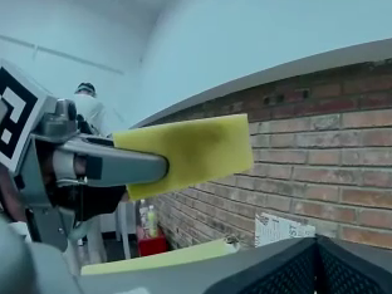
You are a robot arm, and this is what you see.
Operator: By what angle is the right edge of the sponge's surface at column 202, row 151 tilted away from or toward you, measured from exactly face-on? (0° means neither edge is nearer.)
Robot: away from me by 8 degrees
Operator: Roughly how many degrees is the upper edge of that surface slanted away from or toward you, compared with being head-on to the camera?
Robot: toward me by 5 degrees
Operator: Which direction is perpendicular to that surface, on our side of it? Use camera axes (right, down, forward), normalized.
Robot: [0.10, 0.06, -0.99]
